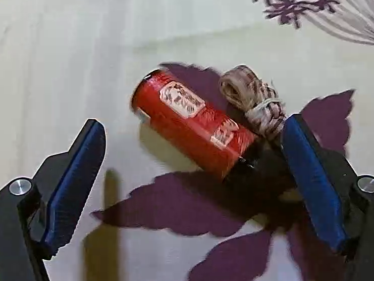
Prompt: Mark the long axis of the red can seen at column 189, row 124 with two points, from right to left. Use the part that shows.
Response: column 240, row 165 and column 140, row 83

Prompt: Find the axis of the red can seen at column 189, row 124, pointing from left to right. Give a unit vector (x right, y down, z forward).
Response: [0.75, 0.63, -0.20]

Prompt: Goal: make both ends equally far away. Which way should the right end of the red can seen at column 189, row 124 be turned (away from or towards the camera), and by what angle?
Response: turn it away from the camera by 14°

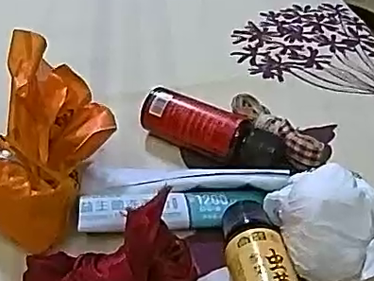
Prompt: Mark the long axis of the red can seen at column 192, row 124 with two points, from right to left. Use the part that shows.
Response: column 242, row 143 and column 142, row 105

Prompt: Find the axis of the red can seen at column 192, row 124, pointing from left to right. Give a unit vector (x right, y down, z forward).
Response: [0.85, 0.34, -0.41]

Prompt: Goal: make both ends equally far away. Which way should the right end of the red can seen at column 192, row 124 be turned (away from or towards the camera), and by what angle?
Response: turn it away from the camera by 24°

